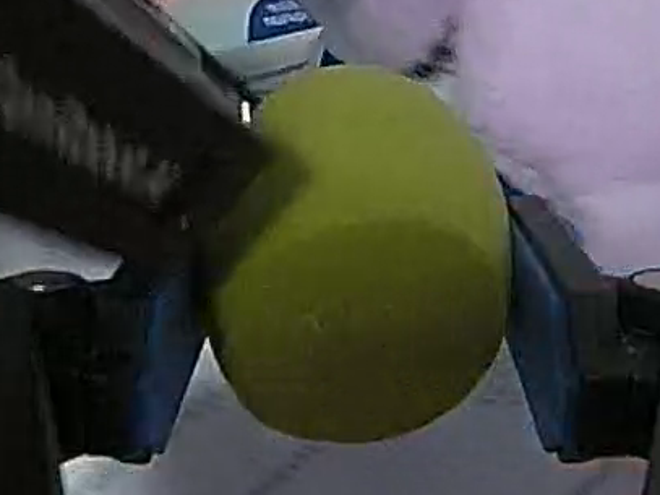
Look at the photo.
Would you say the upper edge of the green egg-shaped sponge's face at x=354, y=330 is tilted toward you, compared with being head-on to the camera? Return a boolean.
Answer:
True
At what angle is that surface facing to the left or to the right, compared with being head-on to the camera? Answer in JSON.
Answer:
{"direction": "right", "degrees": 8}
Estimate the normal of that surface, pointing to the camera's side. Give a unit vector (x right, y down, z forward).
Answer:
[0.10, 0.48, -0.87]
